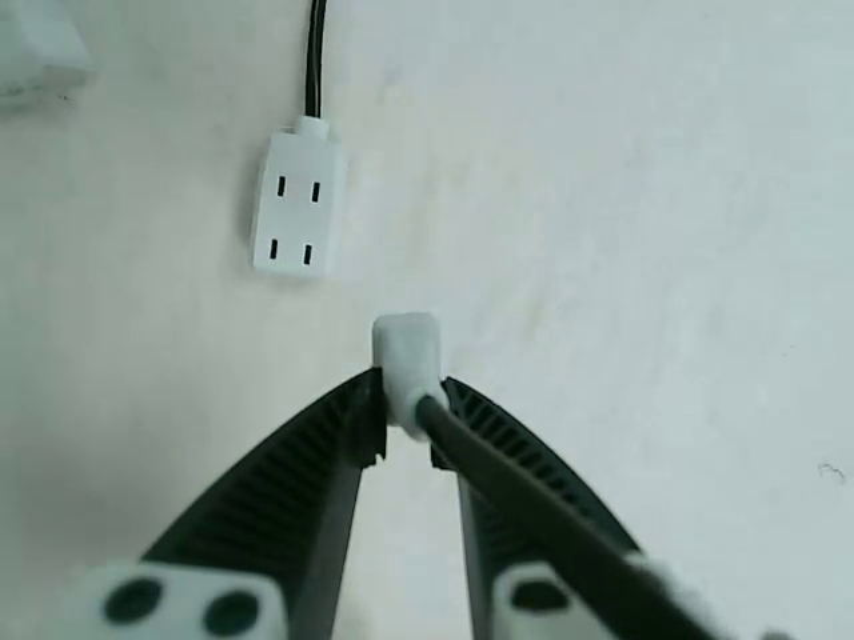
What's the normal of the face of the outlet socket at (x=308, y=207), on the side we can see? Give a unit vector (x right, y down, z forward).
x=0.18, y=0.16, z=-0.97
